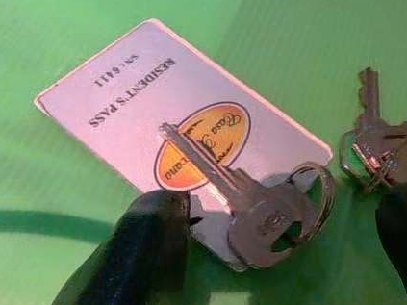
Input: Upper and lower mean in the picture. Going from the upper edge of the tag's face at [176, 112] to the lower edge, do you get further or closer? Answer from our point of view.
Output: Closer
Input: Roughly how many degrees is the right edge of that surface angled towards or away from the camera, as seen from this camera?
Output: Away from the camera by 1°
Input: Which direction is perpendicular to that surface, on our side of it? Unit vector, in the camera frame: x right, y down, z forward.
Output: x=0.06, y=-0.49, z=-0.87
